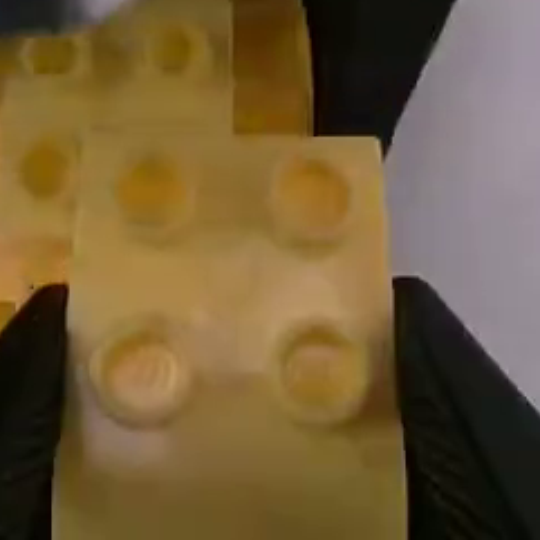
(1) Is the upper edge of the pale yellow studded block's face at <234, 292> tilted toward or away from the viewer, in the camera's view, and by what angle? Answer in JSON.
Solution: {"direction": "away", "degrees": 14}
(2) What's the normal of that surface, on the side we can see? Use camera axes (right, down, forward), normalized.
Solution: x=0.03, y=-0.27, z=-0.96
